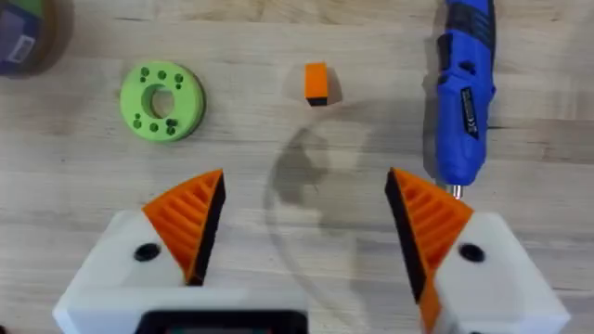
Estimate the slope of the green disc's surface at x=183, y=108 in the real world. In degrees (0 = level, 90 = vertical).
0 degrees.

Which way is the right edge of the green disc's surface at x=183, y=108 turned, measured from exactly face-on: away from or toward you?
Toward me.

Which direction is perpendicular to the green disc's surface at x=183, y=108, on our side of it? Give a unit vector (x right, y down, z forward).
x=-0.09, y=0.09, z=-0.99

